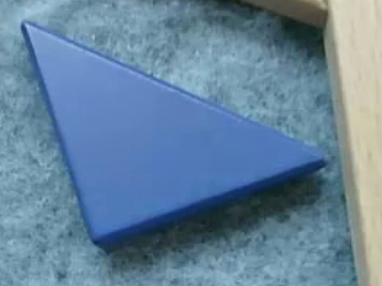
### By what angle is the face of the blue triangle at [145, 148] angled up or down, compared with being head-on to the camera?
Up by 17°

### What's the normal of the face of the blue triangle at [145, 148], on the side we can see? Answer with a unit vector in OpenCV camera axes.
[-0.04, -0.29, -0.96]

